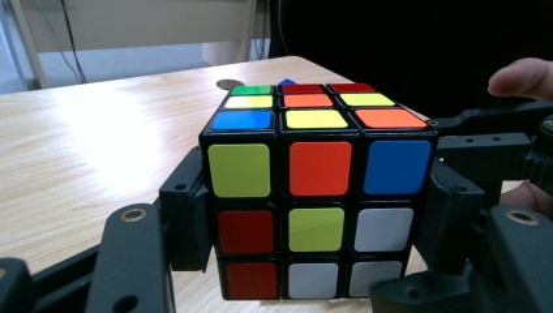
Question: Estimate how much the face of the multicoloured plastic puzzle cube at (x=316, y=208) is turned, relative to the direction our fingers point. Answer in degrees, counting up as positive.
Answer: -5

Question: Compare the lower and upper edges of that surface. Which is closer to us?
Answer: The upper edge.

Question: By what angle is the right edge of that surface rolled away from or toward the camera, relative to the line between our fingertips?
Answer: 5° toward the camera.

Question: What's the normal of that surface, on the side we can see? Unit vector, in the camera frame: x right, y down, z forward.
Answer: (-0.08, 0.38, -0.92)

